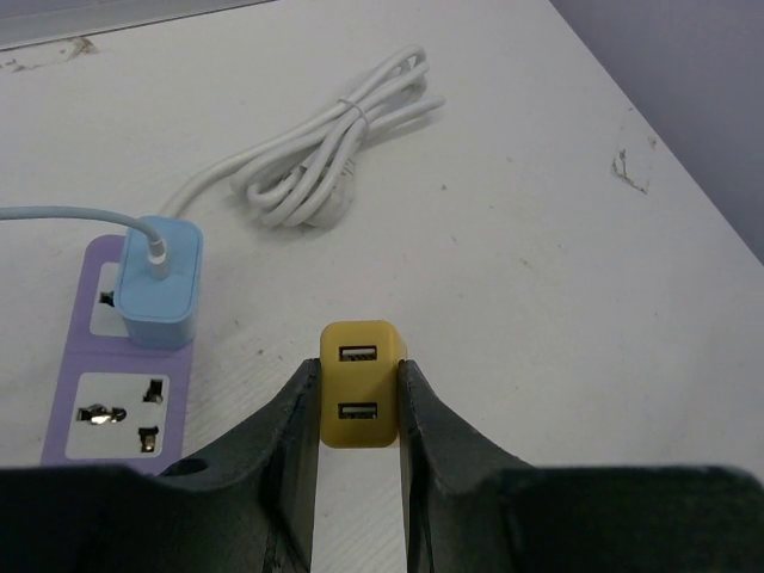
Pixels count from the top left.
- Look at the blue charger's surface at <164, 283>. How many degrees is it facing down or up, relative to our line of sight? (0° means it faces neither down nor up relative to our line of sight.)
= 20 deg up
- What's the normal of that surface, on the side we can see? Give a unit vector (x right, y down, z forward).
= [0.34, -0.34, -0.88]
